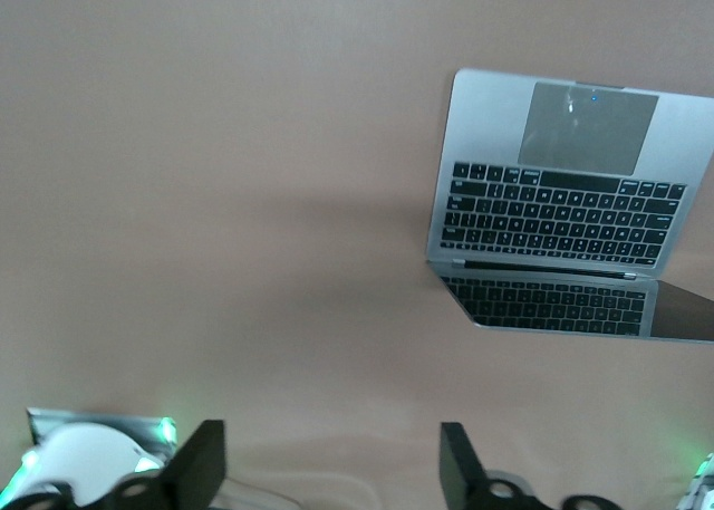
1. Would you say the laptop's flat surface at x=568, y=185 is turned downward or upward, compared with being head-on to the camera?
Down
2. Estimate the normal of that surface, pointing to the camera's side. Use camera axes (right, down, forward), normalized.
[0.03, 0.36, -0.93]
